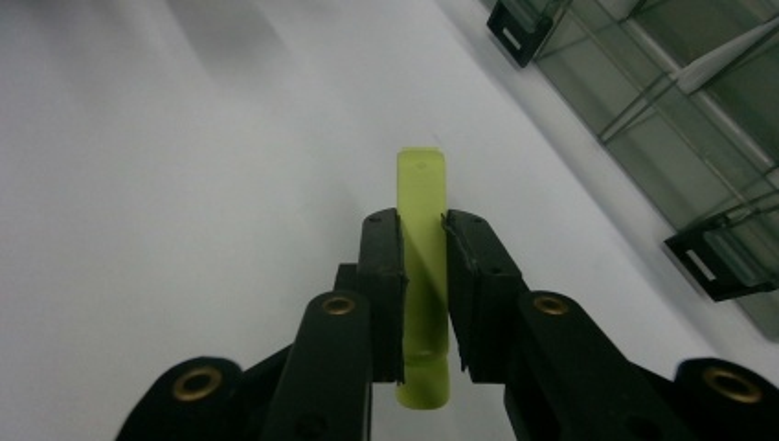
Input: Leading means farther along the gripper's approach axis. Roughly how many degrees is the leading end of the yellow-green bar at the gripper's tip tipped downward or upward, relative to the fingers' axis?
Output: 59° upward
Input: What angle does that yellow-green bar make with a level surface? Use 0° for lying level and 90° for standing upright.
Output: 7°
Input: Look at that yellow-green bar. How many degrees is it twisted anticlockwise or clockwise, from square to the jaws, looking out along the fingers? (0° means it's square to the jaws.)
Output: 1° anticlockwise
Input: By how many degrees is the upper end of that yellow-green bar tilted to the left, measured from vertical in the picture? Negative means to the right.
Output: 2
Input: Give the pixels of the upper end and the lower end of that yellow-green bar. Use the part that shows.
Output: (420, 147) and (430, 408)
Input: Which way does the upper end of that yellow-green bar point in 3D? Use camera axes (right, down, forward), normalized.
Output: x=-0.02, y=-0.97, z=0.23
